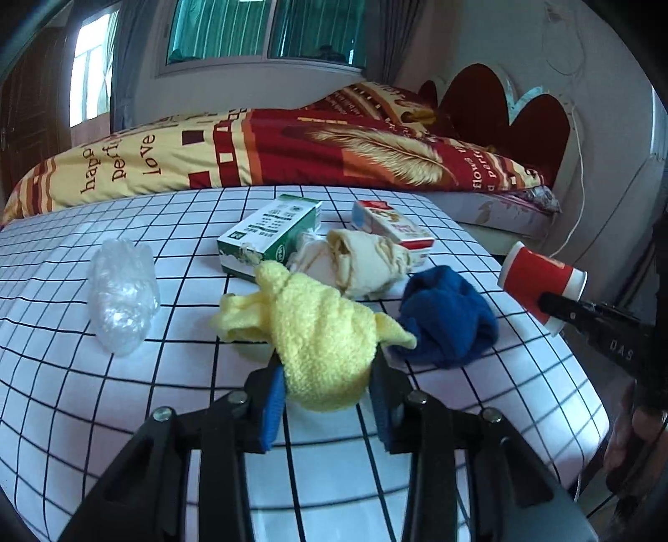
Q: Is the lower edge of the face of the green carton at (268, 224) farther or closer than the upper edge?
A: closer
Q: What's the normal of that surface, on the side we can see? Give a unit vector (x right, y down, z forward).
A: (0.09, -0.79, -0.61)
